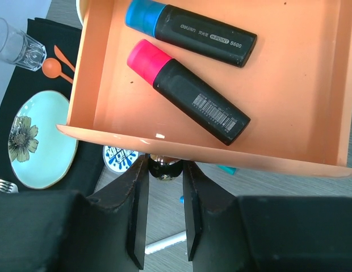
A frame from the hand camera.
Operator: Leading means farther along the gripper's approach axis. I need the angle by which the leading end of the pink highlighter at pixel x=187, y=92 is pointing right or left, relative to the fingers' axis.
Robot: Left by 48°.
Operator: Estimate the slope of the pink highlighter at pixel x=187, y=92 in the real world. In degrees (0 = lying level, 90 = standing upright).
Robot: 5°.
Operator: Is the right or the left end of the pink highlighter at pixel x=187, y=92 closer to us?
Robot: Right.
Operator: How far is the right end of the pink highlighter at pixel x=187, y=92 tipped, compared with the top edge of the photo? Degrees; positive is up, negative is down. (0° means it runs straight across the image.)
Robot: -39
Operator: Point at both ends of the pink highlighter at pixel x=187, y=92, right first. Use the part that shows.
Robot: x=239, y=134 and x=133, y=48
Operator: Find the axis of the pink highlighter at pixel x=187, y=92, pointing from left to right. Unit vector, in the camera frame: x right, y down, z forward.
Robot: x=0.72, y=0.65, z=-0.25
